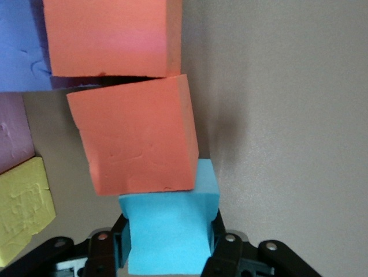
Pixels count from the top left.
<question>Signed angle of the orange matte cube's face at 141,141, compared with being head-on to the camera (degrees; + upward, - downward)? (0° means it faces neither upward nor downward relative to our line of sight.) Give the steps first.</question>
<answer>Normal (right, down, forward): x=-0.09, y=0.27, z=-0.96
Result: -17</answer>
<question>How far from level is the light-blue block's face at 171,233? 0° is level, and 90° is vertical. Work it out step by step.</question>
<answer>Normal (right, down, forward): x=-0.02, y=0.27, z=-0.96
Up: x=-0.11, y=0.29, z=-0.95
Result: 5 degrees</answer>
